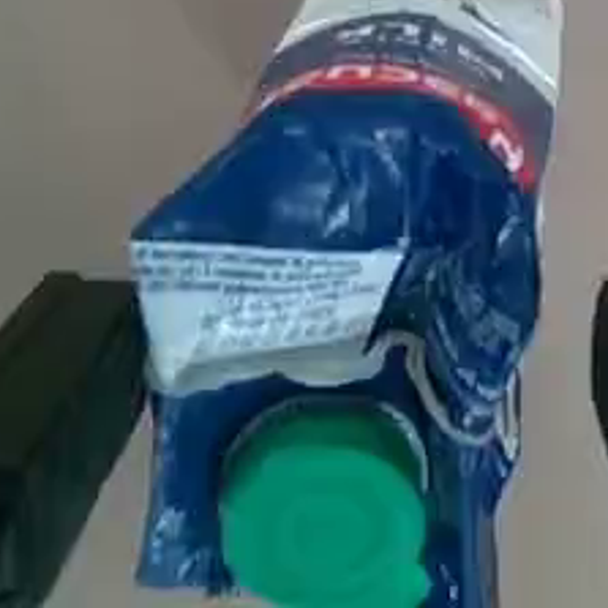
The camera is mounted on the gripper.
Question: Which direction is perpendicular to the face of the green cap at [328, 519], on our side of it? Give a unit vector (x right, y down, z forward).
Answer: x=-0.12, y=0.47, z=-0.88

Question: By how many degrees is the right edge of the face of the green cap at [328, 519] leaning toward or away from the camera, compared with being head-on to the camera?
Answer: Toward by 6 deg

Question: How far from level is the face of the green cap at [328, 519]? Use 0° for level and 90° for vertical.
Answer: 3 deg

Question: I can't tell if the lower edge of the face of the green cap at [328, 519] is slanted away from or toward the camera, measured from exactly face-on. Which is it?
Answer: Away

